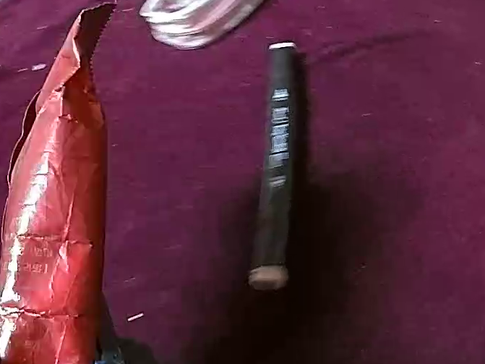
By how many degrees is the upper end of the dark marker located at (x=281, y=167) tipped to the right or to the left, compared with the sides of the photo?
6° right
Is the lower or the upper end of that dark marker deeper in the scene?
Upper
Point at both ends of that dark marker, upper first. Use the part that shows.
(x=288, y=41) and (x=261, y=291)
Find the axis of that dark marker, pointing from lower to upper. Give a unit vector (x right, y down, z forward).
[0.15, -0.81, 0.56]
